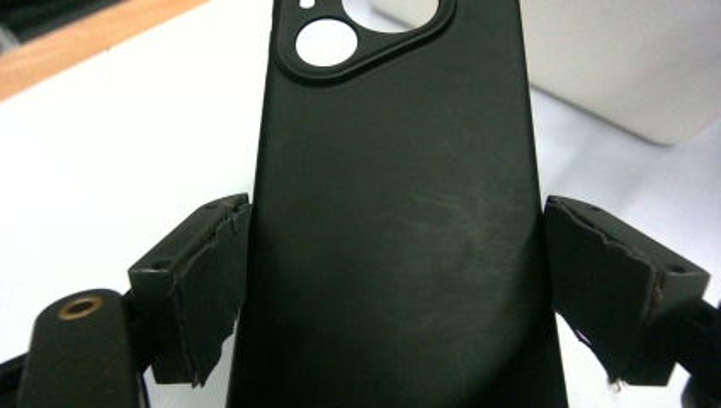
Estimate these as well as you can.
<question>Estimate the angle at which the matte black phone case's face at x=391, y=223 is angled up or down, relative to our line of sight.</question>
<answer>11 deg up</answer>
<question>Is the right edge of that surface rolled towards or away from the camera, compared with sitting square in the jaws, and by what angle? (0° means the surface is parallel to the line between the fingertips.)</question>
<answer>3 deg away</answer>
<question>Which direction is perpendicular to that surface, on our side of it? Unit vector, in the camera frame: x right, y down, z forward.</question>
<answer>x=0.04, y=-0.24, z=-0.97</answer>
